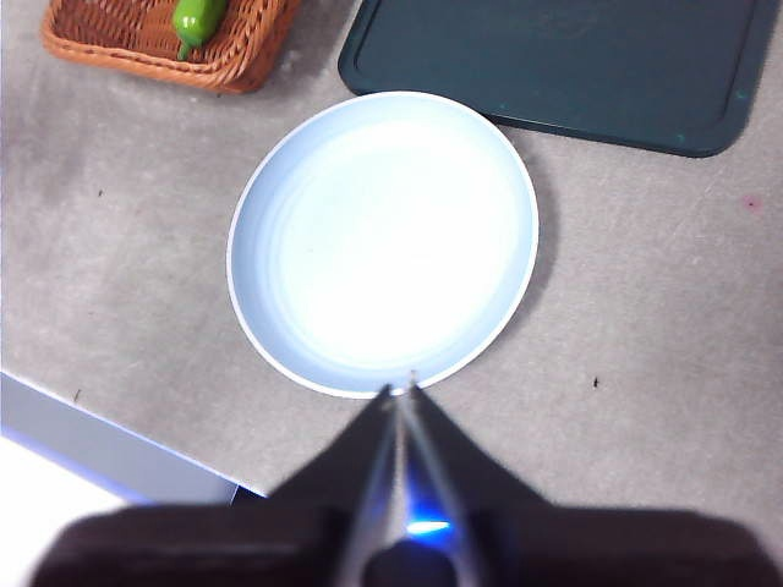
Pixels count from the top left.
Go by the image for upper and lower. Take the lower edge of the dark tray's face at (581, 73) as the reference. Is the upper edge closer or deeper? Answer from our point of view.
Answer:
deeper
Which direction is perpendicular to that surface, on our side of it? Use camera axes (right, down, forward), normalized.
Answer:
x=-0.27, y=-0.27, z=-0.92
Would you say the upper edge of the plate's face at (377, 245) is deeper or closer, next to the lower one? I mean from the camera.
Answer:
deeper
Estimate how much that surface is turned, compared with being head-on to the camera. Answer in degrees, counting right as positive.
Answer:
-18
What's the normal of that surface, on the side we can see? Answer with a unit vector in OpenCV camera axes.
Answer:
x=-0.27, y=-0.26, z=-0.93
